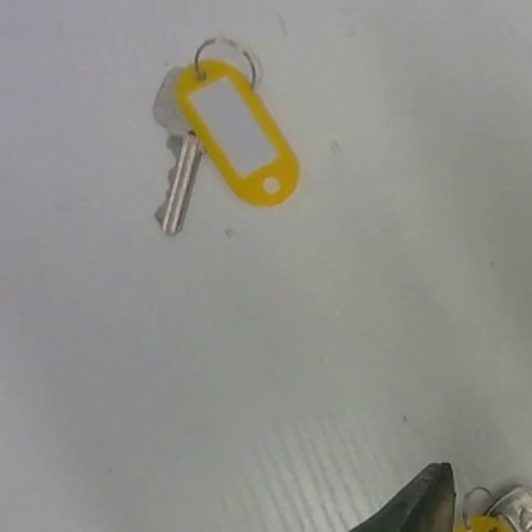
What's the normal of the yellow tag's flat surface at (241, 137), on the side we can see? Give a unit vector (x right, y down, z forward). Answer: (-0.23, -0.23, -0.95)
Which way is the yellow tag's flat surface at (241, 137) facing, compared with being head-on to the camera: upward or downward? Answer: upward
